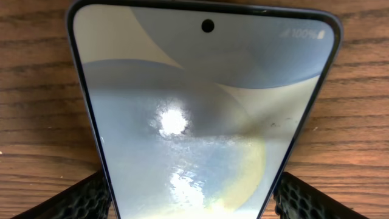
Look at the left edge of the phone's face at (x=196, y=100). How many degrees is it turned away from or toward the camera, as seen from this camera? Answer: 2 degrees toward the camera.
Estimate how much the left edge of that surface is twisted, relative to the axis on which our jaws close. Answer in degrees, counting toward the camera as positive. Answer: 1
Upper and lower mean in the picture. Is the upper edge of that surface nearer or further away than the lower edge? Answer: Nearer.
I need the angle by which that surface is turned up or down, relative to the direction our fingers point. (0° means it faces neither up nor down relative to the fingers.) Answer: 4 degrees down.
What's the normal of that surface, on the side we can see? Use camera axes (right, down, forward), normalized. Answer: [0.01, 0.50, -0.87]
